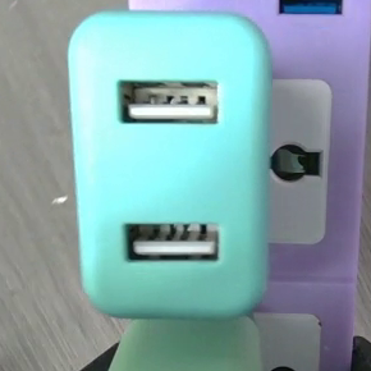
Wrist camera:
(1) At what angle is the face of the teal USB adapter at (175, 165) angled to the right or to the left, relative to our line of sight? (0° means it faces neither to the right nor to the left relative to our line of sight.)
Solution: To the left by 8 degrees.
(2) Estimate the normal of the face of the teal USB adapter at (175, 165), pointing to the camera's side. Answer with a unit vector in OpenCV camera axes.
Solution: x=-0.13, y=0.02, z=-0.99
